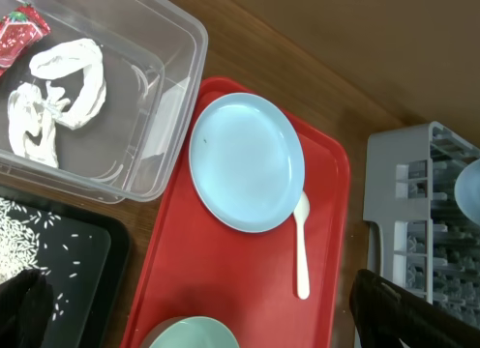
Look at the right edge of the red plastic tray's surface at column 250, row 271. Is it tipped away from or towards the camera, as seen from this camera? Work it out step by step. Normal (right, down, forward): [0.57, -0.14, -0.81]
Result: away from the camera
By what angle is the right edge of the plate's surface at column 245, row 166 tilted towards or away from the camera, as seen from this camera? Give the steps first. Normal (right, down, forward): [0.56, -0.14, -0.81]
Result: 36° away from the camera
